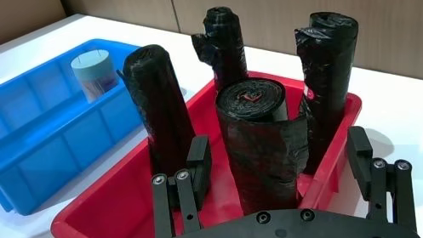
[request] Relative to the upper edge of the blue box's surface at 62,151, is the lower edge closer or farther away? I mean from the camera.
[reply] farther away
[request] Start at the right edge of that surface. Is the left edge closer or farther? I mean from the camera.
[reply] closer
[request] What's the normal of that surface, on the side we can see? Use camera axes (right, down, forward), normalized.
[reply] [0.80, 0.32, -0.51]
